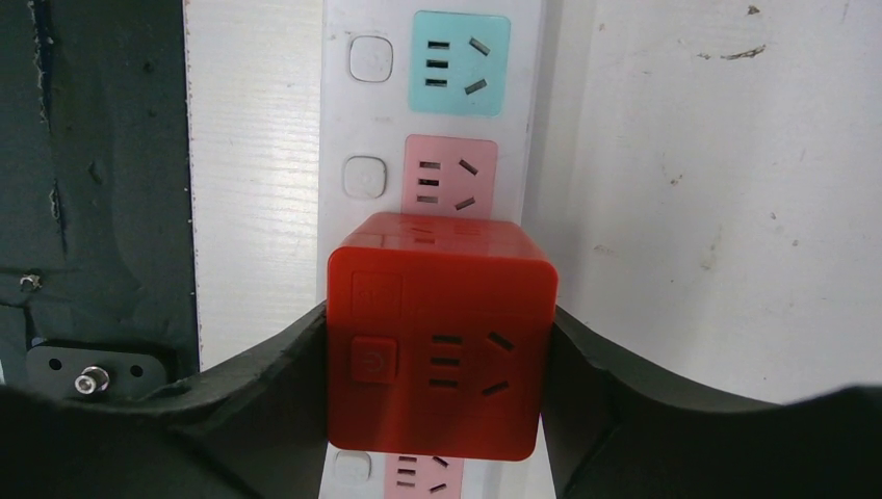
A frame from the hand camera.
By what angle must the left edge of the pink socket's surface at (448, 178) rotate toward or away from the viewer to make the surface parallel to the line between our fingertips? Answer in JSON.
{"turn": "toward", "degrees": 1}
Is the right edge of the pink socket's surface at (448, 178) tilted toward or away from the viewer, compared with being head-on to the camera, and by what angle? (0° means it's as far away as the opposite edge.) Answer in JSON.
{"direction": "none", "degrees": 0}
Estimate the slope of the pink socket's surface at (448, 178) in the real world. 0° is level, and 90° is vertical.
1 deg.
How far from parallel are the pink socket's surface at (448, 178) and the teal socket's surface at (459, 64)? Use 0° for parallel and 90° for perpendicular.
1 deg.
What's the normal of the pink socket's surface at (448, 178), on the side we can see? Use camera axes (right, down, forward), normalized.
[-0.02, 0.20, -0.98]
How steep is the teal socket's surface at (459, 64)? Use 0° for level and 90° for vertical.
1 deg.
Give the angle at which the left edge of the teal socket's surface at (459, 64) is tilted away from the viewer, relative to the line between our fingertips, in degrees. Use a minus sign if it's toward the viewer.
0
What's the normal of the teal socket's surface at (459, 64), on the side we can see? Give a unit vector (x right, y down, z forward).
[-0.01, 0.21, -0.98]
